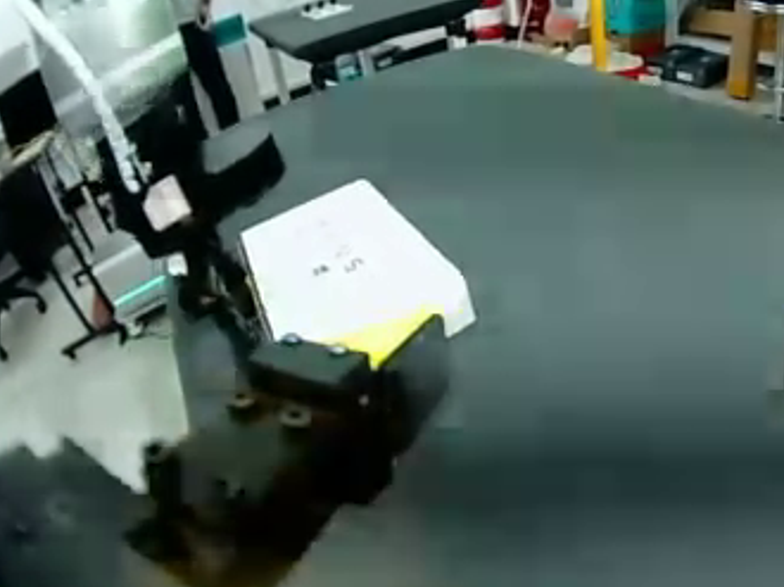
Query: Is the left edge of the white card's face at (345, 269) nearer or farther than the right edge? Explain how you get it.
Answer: Normal (right, down, forward): [-0.27, -0.72, -0.63]
Result: farther
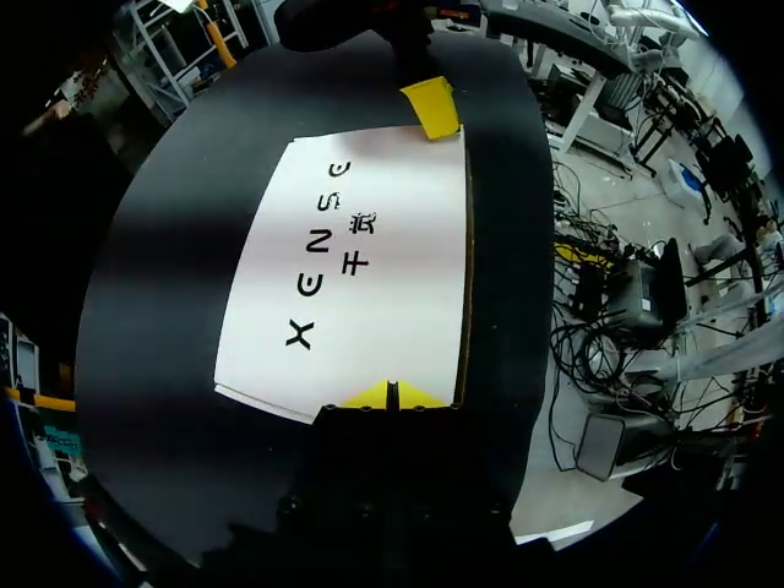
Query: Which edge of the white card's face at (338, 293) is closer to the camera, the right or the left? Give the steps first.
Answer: Normal (right, down, forward): [-0.20, -0.26, -0.95]
Result: right
